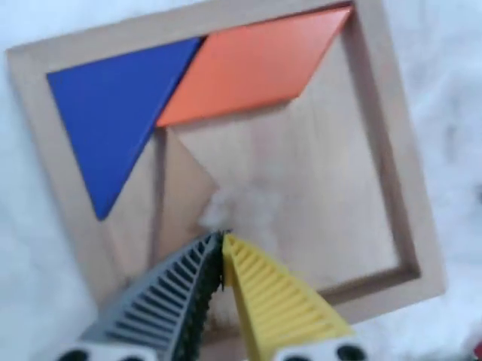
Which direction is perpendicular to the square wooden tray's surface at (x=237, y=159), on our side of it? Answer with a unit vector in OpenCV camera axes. [0.14, 0.21, -0.97]
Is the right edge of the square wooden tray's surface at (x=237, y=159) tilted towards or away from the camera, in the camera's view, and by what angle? away from the camera by 7°
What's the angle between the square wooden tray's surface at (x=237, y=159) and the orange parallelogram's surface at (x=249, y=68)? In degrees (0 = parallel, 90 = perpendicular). 4°
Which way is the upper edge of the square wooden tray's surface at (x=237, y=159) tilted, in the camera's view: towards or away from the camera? towards the camera
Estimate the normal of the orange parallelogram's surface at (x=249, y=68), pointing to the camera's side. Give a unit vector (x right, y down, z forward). [0.09, 0.16, -0.98]
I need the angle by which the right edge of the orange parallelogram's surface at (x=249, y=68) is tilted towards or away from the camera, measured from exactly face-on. away from the camera by 7°
